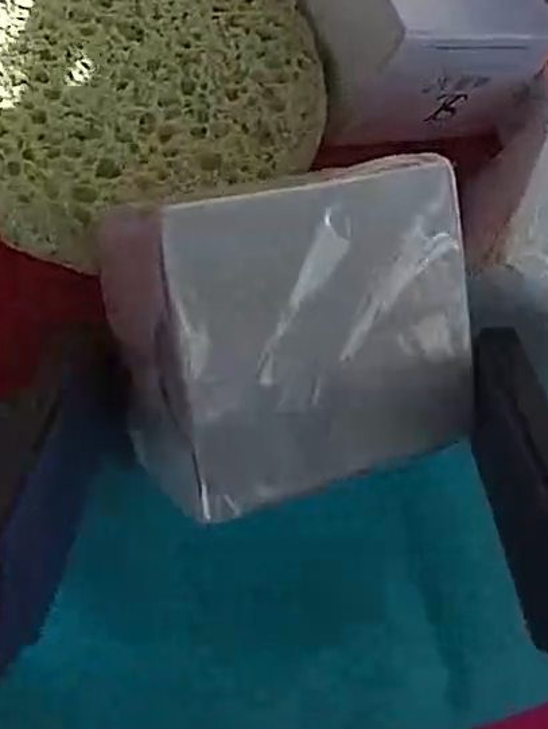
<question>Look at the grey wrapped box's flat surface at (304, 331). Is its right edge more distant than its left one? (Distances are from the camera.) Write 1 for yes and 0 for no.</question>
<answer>1</answer>
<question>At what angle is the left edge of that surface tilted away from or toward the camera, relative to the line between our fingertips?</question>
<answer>toward the camera by 20 degrees</answer>
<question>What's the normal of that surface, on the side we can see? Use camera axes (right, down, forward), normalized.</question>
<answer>(0.34, 0.13, -0.93)</answer>
